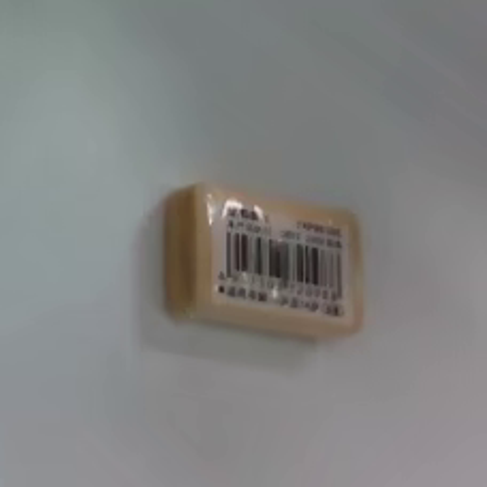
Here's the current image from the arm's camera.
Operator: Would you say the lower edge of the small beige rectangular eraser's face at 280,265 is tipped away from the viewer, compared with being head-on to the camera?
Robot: no
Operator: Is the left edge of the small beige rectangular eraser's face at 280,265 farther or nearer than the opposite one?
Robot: nearer
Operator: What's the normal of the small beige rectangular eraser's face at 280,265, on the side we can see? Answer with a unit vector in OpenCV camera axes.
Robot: (0.50, -0.17, -0.85)
